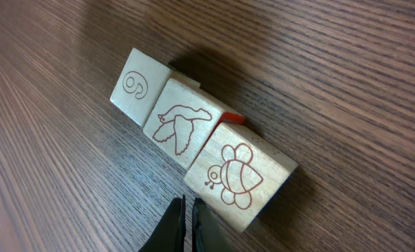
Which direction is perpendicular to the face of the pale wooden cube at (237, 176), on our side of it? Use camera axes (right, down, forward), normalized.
(-0.43, -0.06, -0.90)
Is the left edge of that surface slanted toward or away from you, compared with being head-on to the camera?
away from me
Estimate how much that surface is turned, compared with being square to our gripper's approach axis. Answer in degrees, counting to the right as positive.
-33
